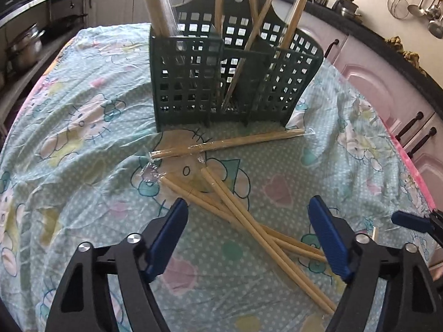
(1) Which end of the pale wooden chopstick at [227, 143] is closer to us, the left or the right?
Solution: left
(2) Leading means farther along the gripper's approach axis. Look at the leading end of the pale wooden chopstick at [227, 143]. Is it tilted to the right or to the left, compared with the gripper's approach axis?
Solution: right
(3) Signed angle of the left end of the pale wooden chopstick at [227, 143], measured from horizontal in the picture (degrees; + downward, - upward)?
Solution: 9
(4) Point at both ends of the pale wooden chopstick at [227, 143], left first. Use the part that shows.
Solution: [150, 156] and [304, 131]
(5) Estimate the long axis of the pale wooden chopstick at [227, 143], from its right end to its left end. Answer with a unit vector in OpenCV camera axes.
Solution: x=-0.94, y=0.19, z=-0.28
